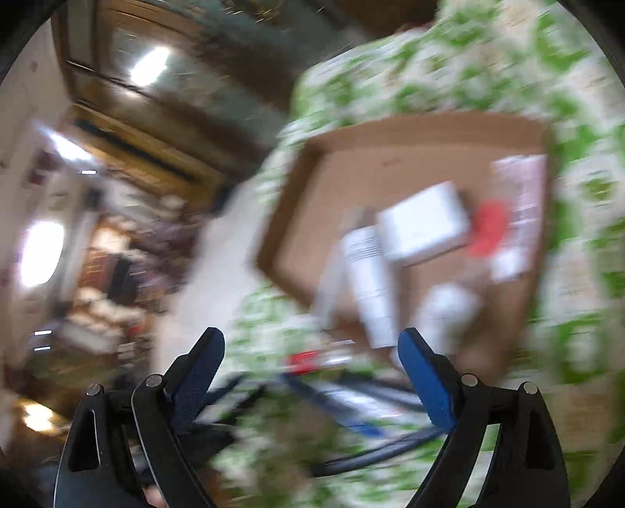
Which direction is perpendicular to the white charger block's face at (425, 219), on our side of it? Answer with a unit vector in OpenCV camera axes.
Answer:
(-0.71, -0.28, -0.64)
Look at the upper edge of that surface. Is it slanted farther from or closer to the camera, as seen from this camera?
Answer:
Farther
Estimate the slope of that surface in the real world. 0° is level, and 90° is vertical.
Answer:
3°
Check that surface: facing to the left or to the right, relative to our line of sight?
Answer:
Left
